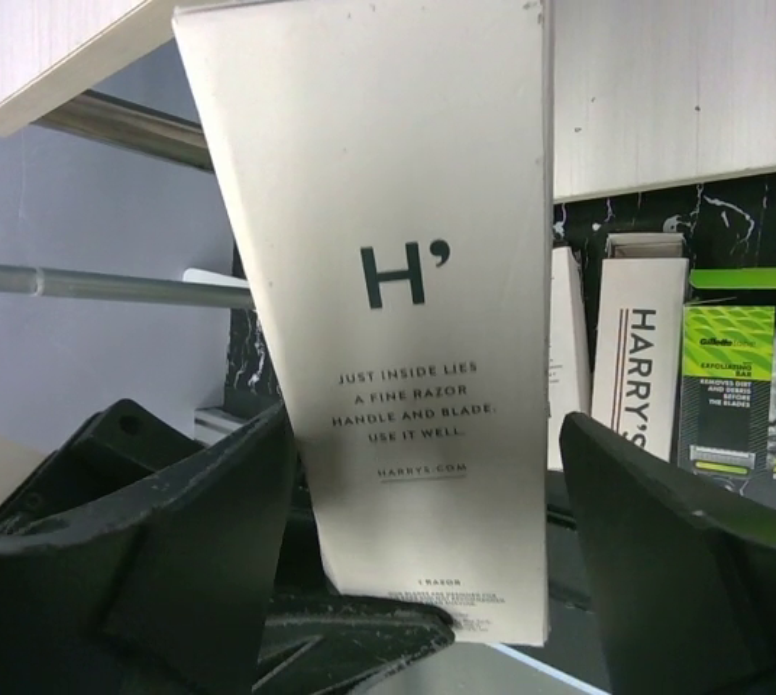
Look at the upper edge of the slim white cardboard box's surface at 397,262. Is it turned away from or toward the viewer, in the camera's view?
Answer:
toward
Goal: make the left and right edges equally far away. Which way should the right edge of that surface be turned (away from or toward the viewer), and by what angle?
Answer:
turn it 6° away from the viewer
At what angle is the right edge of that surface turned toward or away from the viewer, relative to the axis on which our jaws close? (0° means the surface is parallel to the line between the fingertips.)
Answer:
3° toward
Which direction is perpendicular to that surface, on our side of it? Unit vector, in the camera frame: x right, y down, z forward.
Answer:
[-0.11, 0.48, -0.87]
